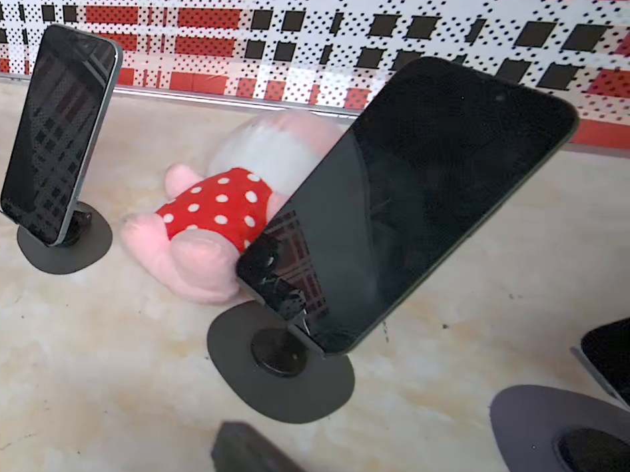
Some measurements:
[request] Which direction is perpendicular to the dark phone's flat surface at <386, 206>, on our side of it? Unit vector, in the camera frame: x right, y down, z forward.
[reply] [-0.23, -0.17, -0.96]
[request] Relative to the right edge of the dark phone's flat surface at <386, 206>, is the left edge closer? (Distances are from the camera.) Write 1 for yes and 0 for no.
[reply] 0
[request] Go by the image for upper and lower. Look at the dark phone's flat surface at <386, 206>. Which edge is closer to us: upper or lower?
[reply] the lower edge
